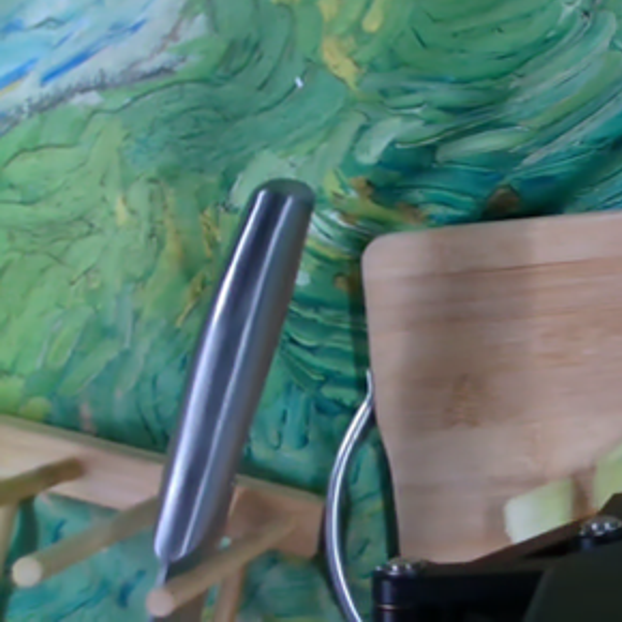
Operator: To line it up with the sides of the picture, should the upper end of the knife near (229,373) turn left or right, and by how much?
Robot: turn it left by 16°
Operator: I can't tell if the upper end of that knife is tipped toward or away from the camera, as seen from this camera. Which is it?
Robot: toward
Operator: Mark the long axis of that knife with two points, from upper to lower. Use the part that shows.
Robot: (286,179) and (169,585)
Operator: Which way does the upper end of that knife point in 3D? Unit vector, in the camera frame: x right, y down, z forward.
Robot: (0.25, -0.96, -0.12)
